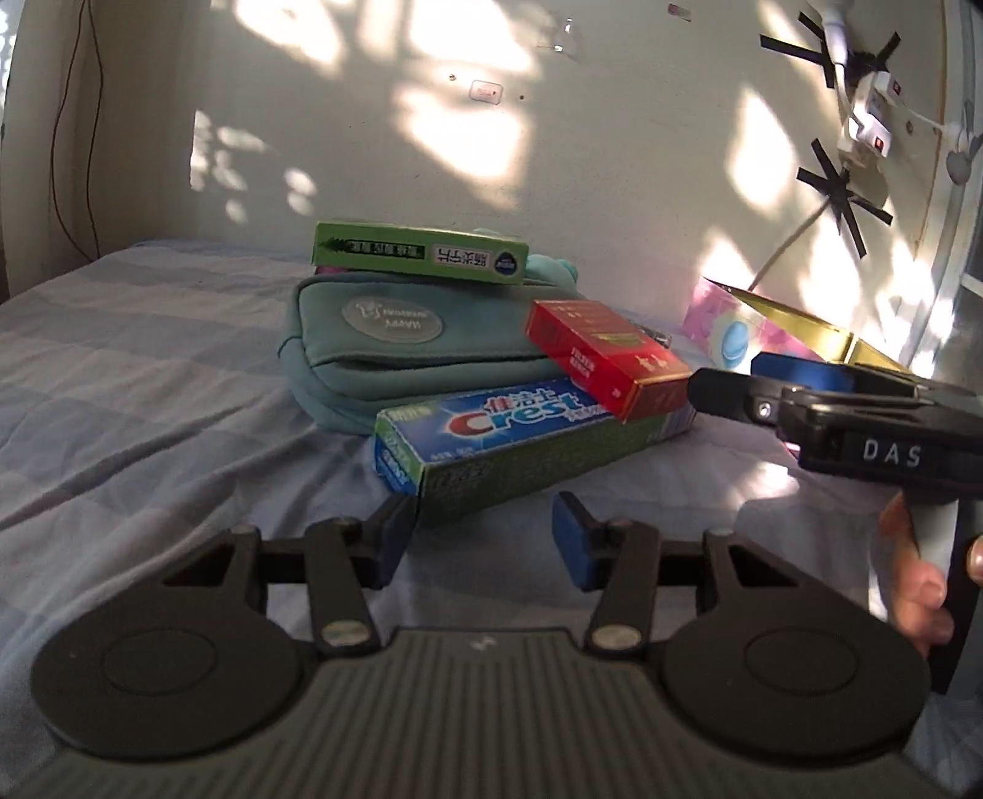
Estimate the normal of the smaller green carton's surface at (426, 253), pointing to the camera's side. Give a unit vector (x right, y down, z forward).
x=0.24, y=0.34, z=-0.91
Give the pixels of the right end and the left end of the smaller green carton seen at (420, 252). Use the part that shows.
(526, 267) and (313, 241)
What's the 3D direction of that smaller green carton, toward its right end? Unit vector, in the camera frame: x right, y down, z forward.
x=0.96, y=0.07, z=0.28
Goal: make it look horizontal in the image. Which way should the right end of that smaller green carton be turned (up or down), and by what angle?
Turn it 7° up.
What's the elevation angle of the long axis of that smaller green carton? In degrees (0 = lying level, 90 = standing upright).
1°.
